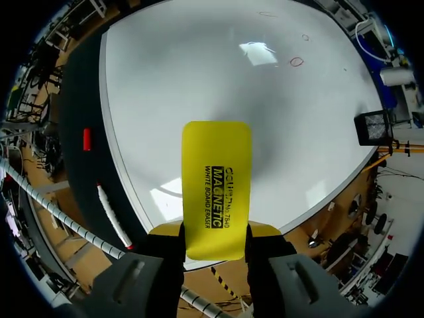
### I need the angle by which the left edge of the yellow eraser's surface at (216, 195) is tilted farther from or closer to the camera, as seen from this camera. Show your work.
Normal (right, down, forward): (0.01, -0.07, -1.00)
Result: Closer to the camera by 3°.

